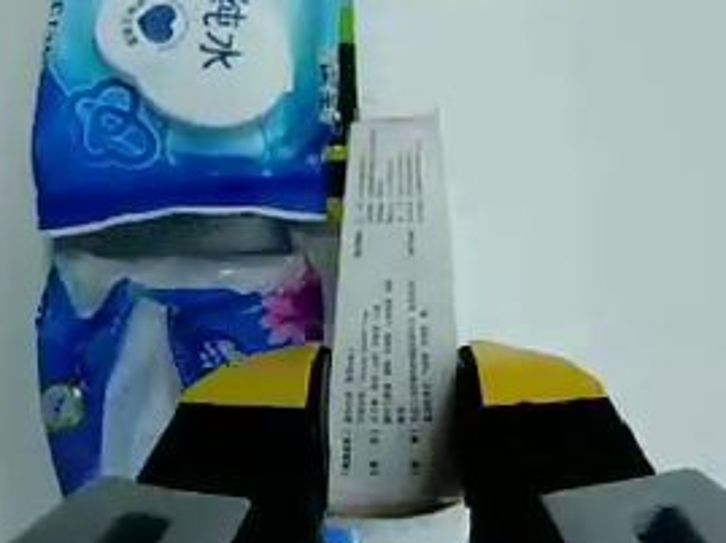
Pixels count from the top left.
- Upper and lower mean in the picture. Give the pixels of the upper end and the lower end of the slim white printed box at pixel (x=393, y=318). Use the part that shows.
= (x=395, y=114) and (x=391, y=518)
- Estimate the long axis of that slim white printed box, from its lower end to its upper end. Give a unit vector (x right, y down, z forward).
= [0.05, -0.79, 0.62]
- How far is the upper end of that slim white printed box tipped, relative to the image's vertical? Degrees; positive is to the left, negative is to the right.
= -1
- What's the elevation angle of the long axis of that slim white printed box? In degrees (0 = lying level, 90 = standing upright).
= 31 deg.
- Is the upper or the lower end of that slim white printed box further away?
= Upper.
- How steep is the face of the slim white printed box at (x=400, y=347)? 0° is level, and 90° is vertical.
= 32 deg.
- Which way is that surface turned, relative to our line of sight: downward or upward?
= Up.
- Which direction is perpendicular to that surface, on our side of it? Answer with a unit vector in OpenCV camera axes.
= [-0.03, -0.61, -0.79]
